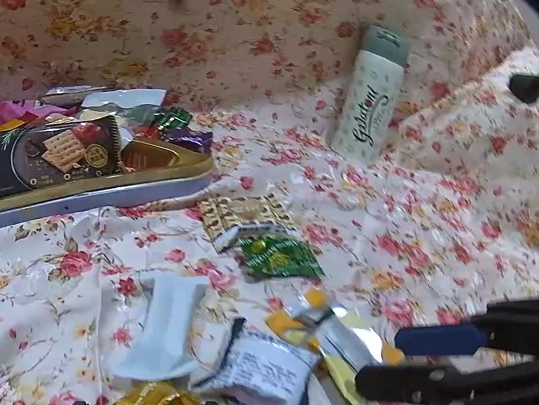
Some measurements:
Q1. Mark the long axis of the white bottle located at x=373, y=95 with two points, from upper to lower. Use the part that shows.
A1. x=390, y=31 and x=352, y=159

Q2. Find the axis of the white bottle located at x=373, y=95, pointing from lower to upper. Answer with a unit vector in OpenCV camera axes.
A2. [0.30, -0.88, -0.38]

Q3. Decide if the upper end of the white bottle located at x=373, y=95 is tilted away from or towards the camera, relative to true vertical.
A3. Away

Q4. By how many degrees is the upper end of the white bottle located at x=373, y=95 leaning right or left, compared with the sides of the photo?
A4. 17° right

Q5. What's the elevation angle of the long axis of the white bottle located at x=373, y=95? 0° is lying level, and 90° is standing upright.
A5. 82°

